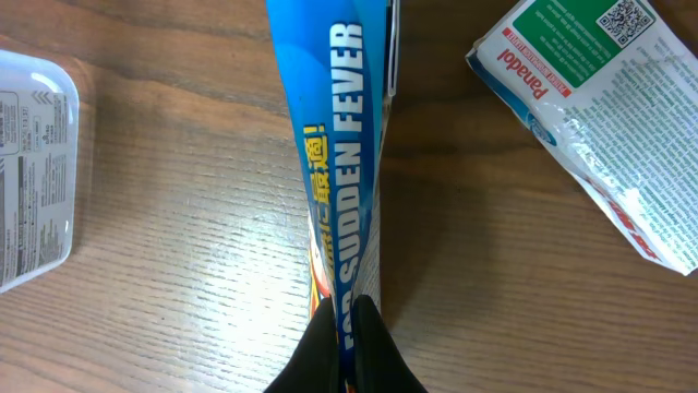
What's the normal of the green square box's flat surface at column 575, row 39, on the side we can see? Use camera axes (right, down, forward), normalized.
[-0.19, 0.11, -0.97]
